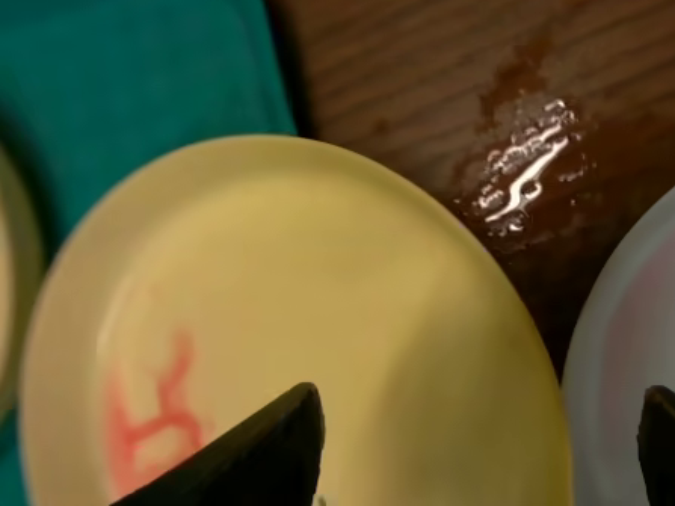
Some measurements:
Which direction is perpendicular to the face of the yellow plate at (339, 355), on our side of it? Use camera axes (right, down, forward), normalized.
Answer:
[-0.39, 0.05, -0.92]
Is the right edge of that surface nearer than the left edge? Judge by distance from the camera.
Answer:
Yes
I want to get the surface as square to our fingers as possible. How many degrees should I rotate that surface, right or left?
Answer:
Turn it right by 7 degrees
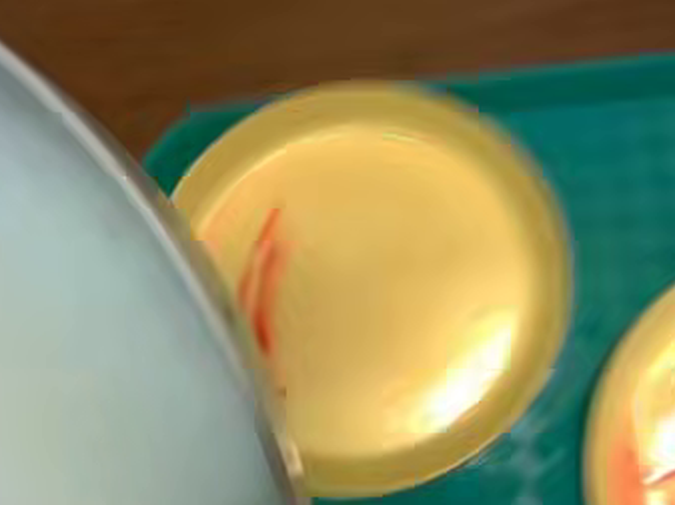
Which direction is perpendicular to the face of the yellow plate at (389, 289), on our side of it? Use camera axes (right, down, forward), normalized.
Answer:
[-0.11, -0.34, -0.93]
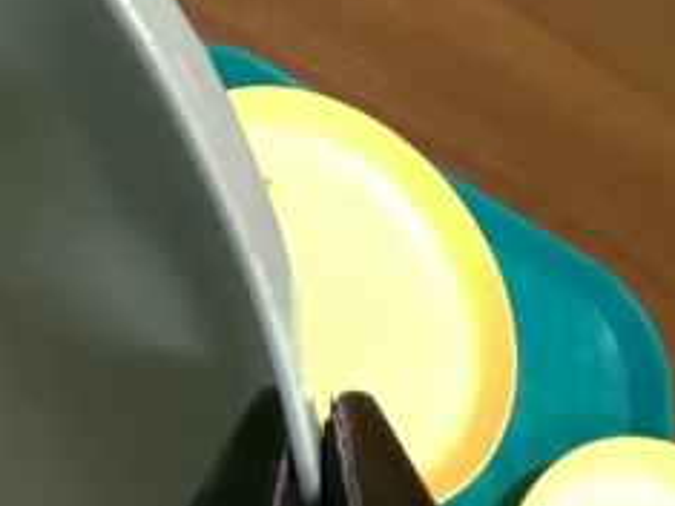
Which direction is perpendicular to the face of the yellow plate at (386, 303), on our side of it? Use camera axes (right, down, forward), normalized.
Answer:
[0.53, -0.42, -0.74]
